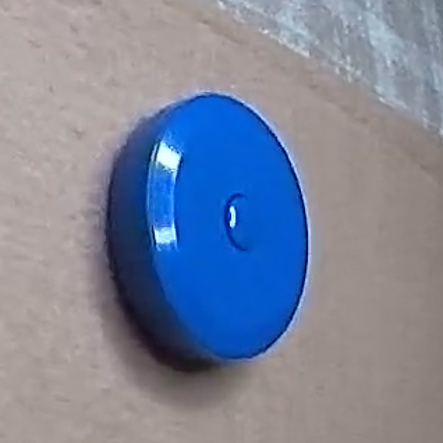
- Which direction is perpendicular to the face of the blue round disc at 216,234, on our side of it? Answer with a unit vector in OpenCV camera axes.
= x=0.71, y=-0.16, z=-0.69
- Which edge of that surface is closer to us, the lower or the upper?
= the lower edge
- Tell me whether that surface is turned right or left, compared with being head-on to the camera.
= right
